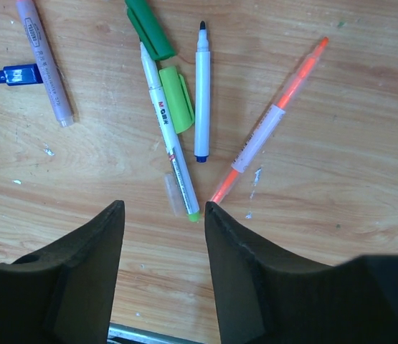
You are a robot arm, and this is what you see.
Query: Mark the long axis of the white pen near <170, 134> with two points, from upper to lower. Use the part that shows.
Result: <141, 42> and <196, 221>
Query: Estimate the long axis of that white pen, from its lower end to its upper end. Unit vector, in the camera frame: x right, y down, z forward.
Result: (-0.25, -0.90, -0.35)
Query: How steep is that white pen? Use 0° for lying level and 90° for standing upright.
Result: 0 deg
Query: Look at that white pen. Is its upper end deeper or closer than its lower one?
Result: closer
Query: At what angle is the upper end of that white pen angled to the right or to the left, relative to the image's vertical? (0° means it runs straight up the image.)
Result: 17 deg left
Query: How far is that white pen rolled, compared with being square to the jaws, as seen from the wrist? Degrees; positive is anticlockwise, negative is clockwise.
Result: 20
